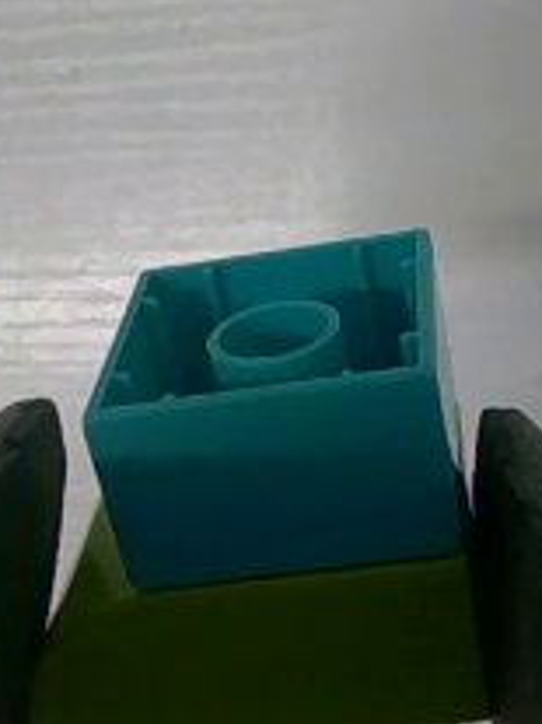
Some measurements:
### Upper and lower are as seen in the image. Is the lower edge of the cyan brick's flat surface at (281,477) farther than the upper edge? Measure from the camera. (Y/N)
Y

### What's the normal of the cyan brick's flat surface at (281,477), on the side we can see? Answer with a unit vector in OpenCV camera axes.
[-0.03, 0.47, -0.88]

